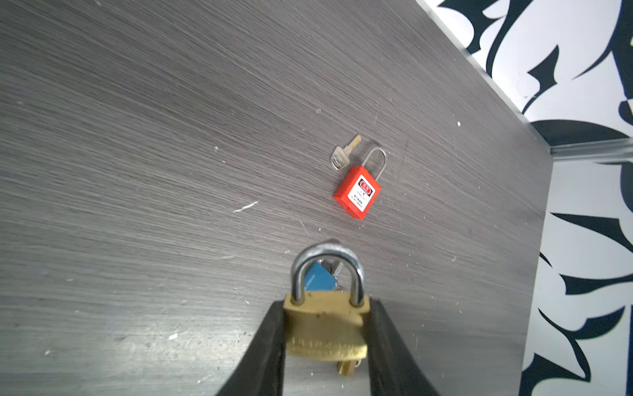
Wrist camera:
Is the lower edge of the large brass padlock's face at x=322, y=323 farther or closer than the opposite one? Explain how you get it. Normal (right, down, forward): x=-0.10, y=0.24, z=-0.97
Result: farther
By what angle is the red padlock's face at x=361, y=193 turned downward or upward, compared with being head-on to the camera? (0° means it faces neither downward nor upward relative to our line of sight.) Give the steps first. Normal (right, down, forward): x=0.43, y=0.05, z=-0.90
Result: down by 2 degrees
